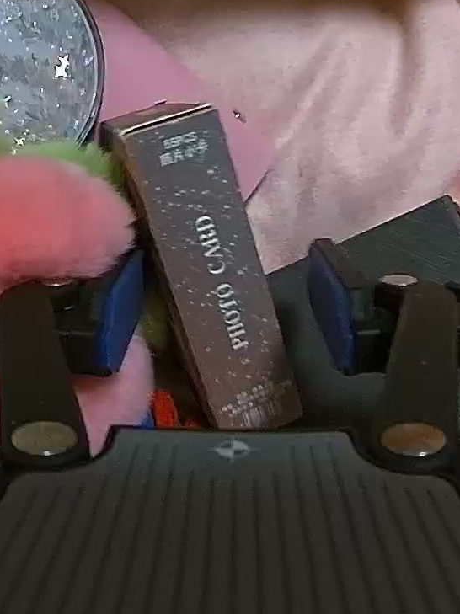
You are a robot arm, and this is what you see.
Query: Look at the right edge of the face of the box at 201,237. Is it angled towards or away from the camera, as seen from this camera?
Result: Away from the camera.
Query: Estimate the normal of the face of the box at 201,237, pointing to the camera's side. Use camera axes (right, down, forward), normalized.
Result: (0.38, 0.16, -0.91)
